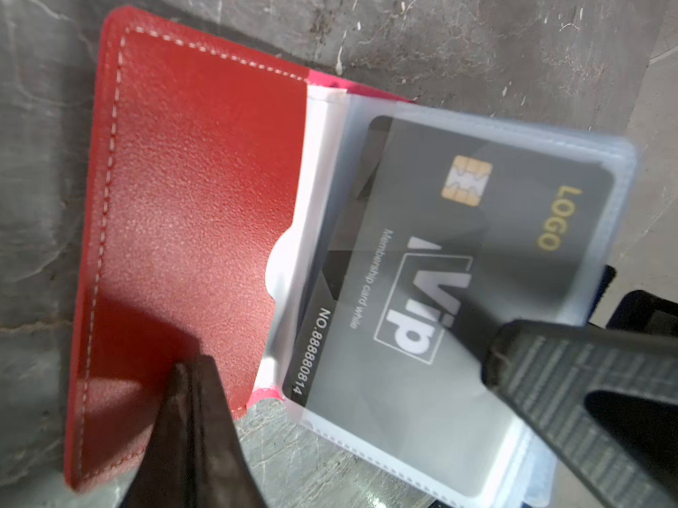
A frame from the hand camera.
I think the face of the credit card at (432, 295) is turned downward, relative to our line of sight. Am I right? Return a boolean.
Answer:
true
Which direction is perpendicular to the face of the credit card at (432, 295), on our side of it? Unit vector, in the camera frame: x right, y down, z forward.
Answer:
x=-0.07, y=0.18, z=-0.98
